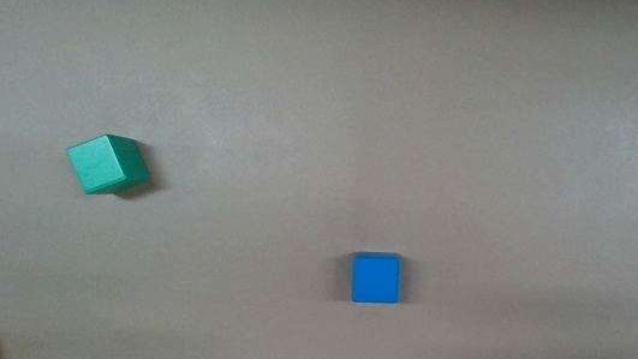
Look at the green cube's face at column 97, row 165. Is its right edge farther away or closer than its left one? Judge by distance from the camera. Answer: Closer.
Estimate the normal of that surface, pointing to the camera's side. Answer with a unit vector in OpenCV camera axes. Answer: x=-0.14, y=-0.02, z=-0.99
